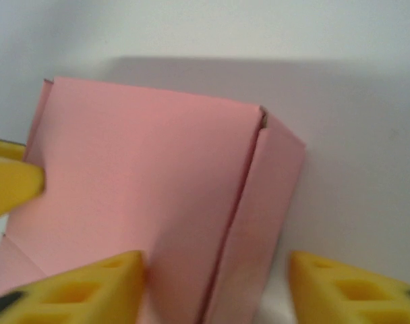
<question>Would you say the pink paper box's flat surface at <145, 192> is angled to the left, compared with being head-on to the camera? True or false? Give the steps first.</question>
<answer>Normal (right, down, forward): (-0.56, -0.15, -0.81)
Result: True</answer>
